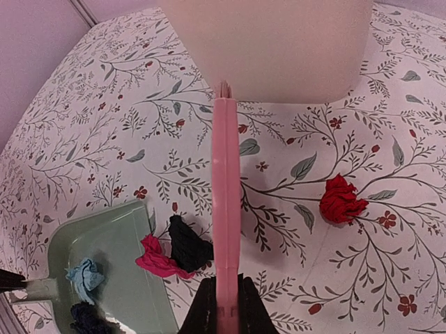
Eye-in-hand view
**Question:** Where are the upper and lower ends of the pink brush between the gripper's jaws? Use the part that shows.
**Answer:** (224,82) and (227,333)

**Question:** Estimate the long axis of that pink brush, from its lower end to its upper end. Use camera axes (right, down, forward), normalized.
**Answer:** [-0.01, -0.99, 0.15]

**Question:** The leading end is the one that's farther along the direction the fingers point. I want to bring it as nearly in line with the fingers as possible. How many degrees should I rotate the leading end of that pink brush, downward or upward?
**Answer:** Turn it down by 56°.

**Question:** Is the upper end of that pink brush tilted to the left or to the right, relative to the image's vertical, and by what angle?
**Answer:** Left by 1°.

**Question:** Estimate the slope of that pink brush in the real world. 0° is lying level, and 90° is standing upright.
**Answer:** 17°.

